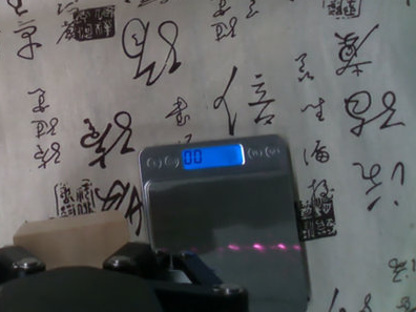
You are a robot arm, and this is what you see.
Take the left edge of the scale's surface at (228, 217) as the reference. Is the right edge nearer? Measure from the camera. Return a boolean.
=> false
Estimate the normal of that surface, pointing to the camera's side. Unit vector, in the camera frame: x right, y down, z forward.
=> [0.27, -0.01, -0.96]
